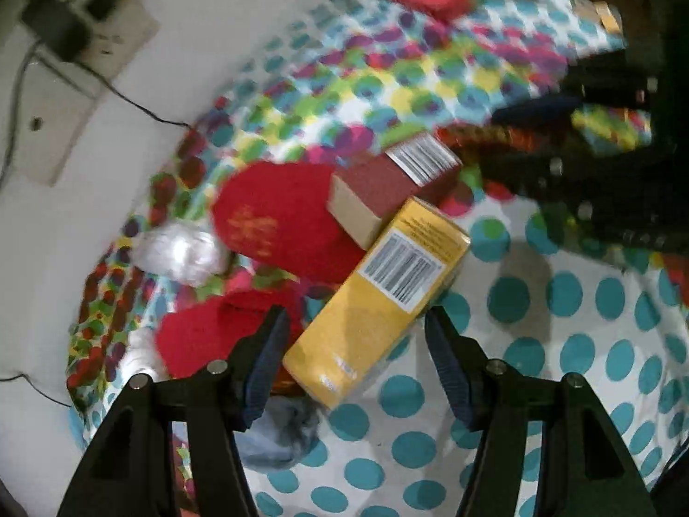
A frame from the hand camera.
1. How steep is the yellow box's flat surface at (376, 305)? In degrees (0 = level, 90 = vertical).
1°
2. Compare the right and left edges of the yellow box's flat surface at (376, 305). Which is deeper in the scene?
left
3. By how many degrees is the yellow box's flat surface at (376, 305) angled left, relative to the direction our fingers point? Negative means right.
19
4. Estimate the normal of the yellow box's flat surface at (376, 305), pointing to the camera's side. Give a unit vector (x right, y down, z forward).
x=-0.31, y=-0.19, z=-0.93
